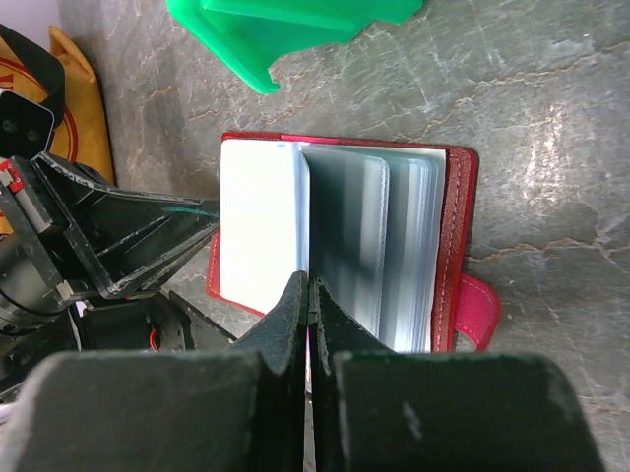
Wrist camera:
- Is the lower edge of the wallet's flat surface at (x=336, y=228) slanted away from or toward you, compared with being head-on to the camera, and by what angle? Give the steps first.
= Normal (right, down, forward): (-0.72, 0.11, -0.68)
Result: 8° away
